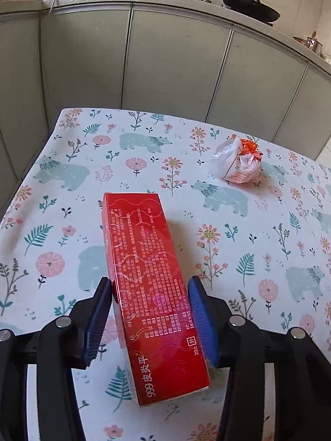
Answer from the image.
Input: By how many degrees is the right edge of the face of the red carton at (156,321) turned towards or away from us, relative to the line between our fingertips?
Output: Away from us by 10°.
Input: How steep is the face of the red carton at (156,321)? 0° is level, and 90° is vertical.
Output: 4°.
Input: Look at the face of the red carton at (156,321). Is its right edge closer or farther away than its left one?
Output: Farther away.
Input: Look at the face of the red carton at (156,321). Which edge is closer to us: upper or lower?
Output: The lower edge.
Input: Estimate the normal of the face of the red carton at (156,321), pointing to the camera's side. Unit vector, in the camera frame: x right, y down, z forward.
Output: [0.25, -0.62, -0.74]
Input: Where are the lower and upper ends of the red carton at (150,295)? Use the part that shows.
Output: (173,400) and (129,188)
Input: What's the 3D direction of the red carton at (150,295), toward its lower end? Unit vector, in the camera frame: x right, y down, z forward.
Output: [0.23, 0.79, -0.57]
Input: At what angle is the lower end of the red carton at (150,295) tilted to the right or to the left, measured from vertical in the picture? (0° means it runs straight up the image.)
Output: To the right by 12°.
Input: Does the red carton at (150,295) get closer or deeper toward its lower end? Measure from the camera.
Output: Closer.
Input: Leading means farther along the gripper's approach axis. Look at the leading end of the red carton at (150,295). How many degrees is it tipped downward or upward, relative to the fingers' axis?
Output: Upward by 41°.
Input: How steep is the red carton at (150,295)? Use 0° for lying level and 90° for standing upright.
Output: 2°.
